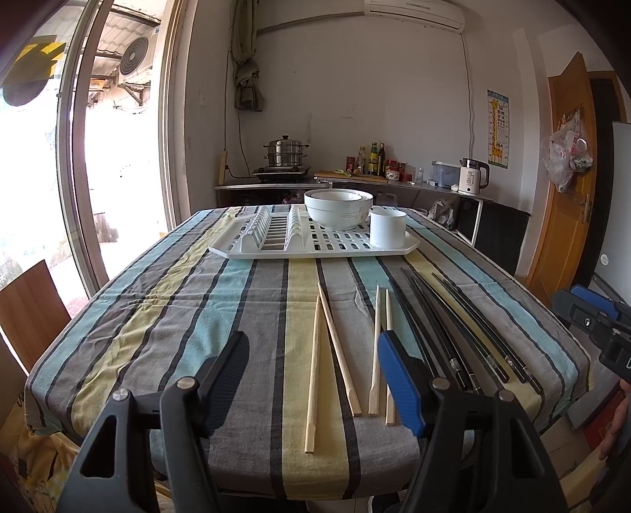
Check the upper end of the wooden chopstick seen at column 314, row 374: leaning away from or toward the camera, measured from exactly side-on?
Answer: Away.
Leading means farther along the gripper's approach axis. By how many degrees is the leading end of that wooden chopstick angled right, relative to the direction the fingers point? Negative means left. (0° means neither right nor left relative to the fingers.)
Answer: 4
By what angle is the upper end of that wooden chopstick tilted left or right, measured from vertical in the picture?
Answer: 3° right.
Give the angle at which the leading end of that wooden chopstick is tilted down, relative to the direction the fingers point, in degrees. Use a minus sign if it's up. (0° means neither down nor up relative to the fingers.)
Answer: -12
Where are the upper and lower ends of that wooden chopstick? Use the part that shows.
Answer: column 318, row 294 and column 309, row 453
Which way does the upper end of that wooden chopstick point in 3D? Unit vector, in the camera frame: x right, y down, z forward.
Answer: [0.04, -0.40, 0.91]
